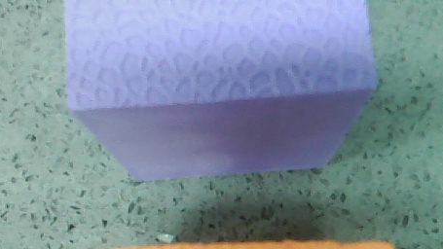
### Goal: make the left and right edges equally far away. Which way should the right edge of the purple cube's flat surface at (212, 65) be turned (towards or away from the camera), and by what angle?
Turn it 5 degrees away from the camera.

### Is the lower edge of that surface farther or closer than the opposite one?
Closer.

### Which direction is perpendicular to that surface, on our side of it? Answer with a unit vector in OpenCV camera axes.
x=-0.06, y=-0.32, z=-0.95

